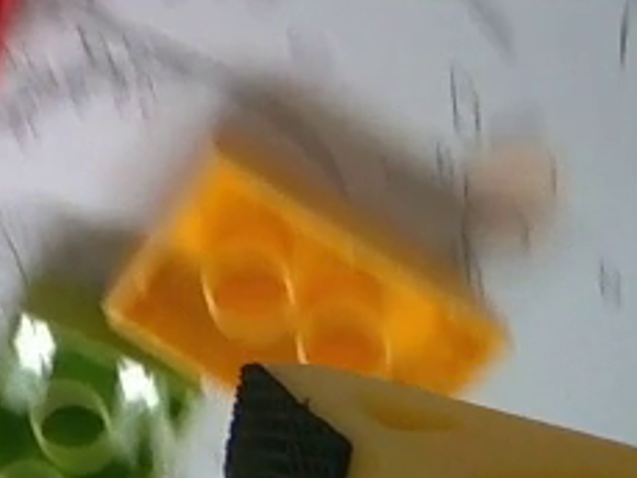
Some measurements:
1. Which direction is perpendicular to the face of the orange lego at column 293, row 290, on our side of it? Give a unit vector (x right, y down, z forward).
x=0.10, y=0.29, z=-0.95
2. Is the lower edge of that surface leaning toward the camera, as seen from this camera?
No.
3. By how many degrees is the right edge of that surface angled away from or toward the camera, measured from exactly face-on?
5° away from the camera.
